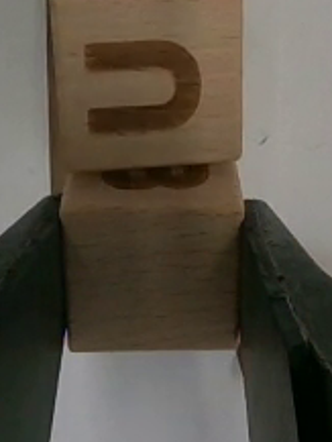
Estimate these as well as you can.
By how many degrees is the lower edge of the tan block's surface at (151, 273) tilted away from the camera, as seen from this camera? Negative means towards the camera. 30
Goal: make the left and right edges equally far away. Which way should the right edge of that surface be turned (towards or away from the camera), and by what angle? Turn it towards the camera by 2°.
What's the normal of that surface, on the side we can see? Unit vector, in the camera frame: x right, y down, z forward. (0.05, 0.44, -0.90)
